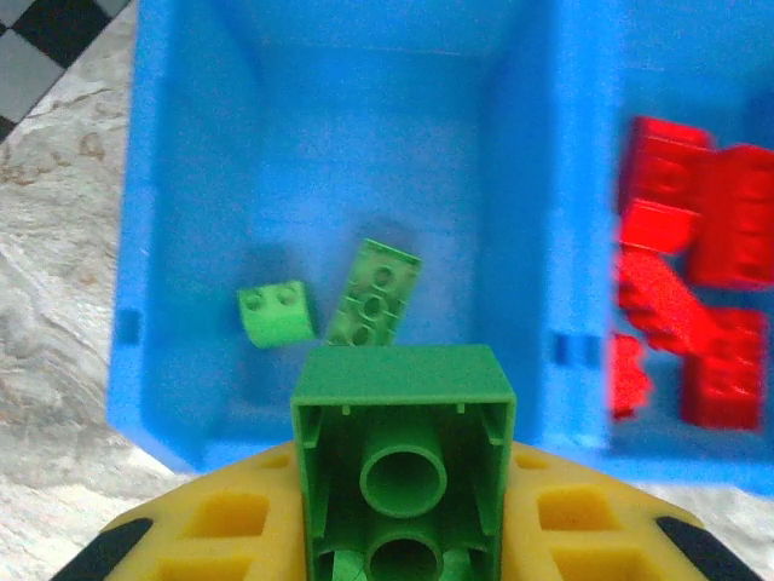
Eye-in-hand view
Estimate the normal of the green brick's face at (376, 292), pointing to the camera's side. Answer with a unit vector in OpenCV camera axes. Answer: (-0.03, -0.11, -0.99)
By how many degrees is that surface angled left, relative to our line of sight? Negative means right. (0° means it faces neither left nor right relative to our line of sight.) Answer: 3
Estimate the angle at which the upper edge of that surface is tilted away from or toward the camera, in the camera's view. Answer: away from the camera by 6 degrees
